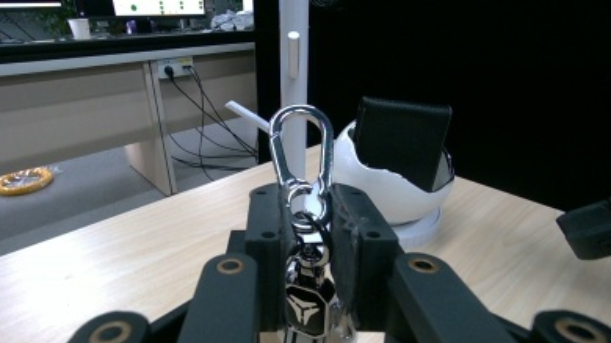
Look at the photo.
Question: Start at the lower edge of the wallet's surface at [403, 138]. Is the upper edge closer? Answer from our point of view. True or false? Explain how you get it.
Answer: Normal (right, down, forward): x=0.05, y=0.26, z=-0.96
Result: true

